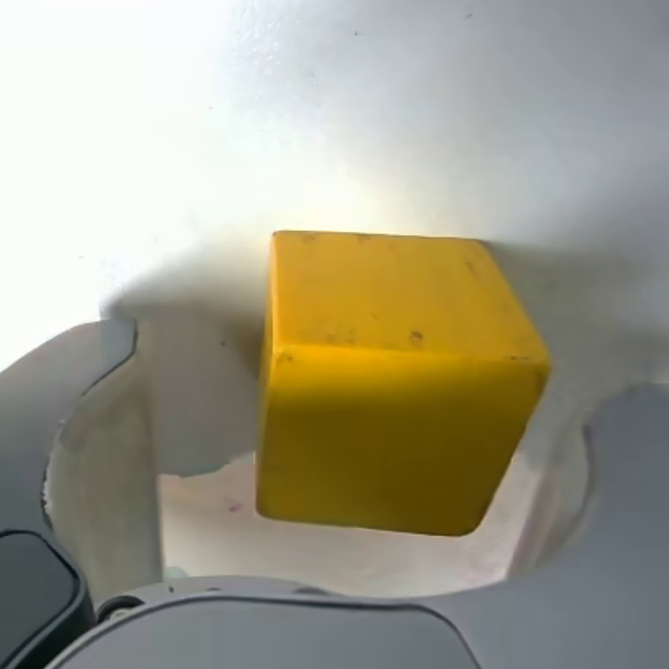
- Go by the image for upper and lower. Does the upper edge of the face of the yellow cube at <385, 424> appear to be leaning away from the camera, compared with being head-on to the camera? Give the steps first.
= Normal (right, down, forward): x=0.11, y=0.49, z=-0.86
Result: No.
